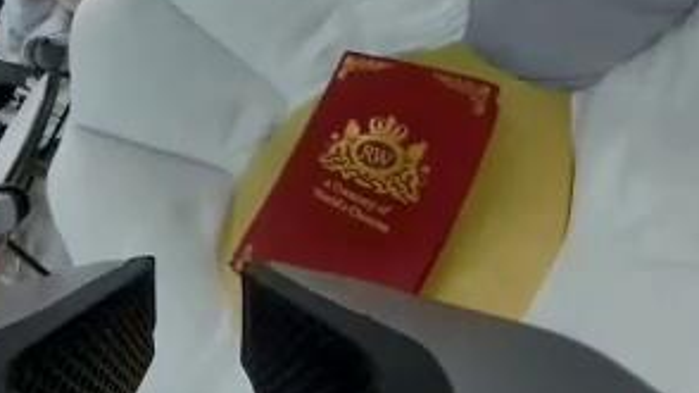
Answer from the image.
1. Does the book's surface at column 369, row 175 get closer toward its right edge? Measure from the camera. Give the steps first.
Normal (right, down, forward): [-0.32, -0.20, -0.93]
Result: Yep.
